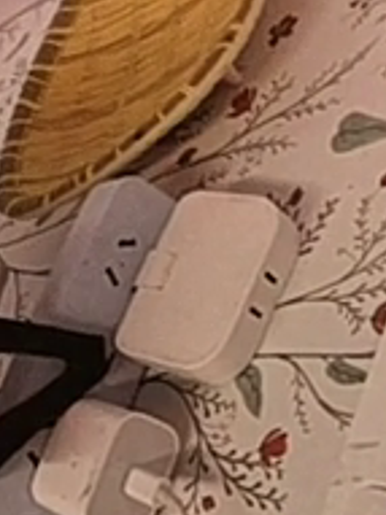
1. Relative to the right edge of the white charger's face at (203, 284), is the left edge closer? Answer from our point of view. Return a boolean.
False
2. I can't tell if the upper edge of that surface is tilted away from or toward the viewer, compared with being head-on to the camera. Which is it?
Away
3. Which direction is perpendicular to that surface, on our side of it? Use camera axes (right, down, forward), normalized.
(-0.58, -0.45, -0.68)
